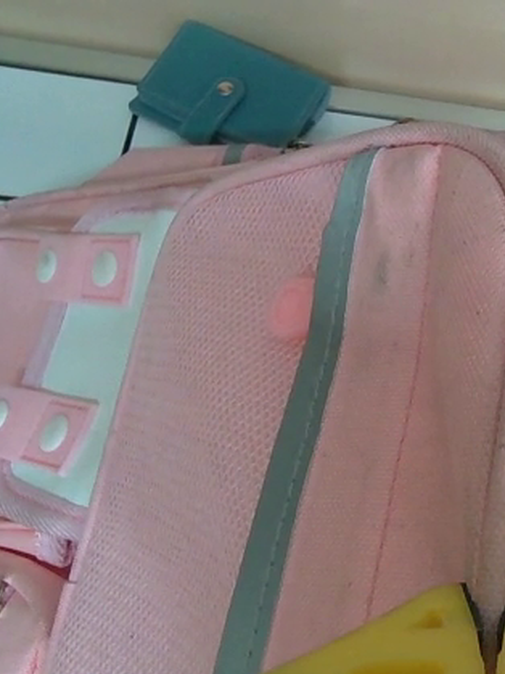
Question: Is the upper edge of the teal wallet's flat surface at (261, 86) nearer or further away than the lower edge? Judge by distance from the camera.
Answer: Further away.

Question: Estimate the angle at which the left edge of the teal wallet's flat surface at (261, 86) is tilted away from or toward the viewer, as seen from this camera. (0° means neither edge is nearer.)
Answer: Away by 8 deg.

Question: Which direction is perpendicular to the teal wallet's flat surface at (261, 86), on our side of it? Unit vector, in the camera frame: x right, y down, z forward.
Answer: [-0.16, -0.32, -0.94]

